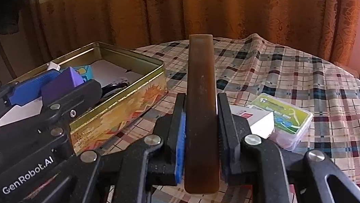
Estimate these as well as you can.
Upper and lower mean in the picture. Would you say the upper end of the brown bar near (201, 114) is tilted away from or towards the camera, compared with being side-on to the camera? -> away
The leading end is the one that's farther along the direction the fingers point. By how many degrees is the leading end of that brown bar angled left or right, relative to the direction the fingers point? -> left by 1°
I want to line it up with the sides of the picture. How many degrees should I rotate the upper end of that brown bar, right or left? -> turn it right by 1°
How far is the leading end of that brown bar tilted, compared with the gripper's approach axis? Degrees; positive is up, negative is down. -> 34
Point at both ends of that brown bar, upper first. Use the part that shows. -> (200, 34) and (202, 193)
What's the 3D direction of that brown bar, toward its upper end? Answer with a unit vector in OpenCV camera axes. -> [0.04, -0.90, 0.43]
